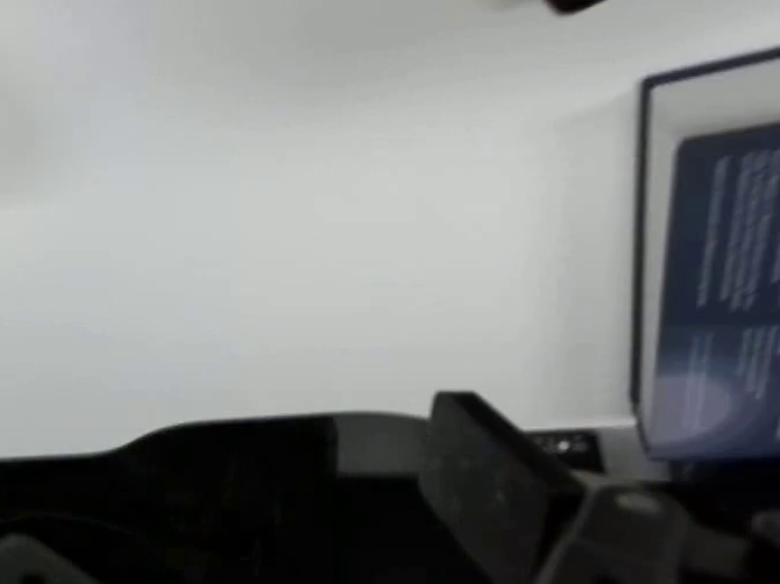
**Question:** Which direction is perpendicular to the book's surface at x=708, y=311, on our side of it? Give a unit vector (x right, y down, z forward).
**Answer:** [-0.07, 0.65, -0.75]

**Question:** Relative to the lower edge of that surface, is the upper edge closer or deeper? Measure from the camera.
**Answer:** Closer

